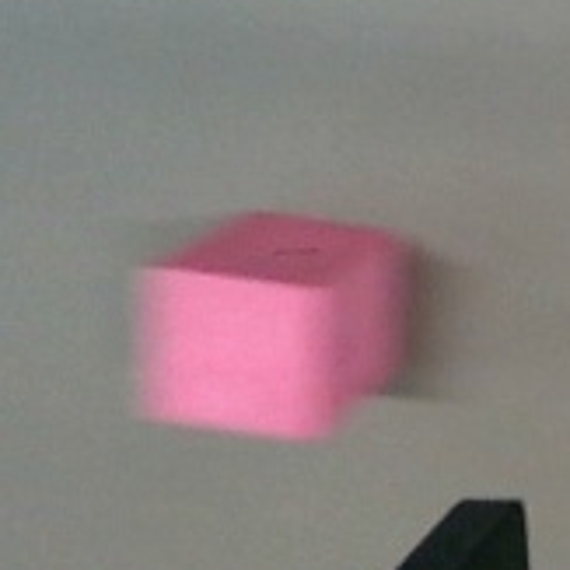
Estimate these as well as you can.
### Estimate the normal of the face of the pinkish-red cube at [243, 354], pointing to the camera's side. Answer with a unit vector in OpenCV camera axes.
[-0.47, 0.34, -0.82]

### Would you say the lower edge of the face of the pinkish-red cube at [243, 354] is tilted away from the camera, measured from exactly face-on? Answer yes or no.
Yes

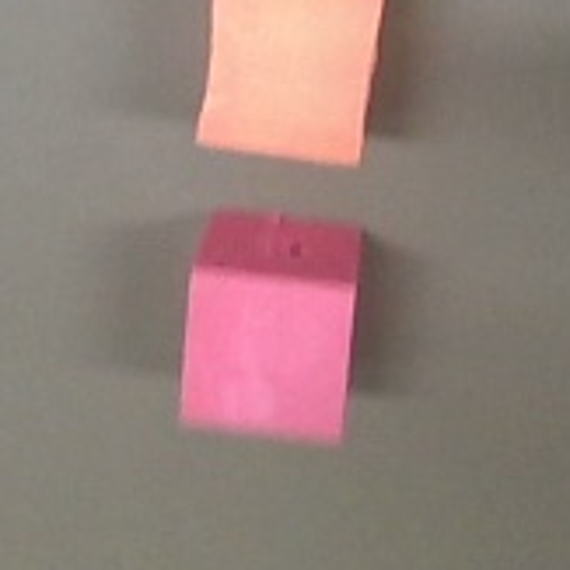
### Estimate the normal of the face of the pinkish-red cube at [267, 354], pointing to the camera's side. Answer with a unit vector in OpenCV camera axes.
[-0.08, 0.38, -0.92]

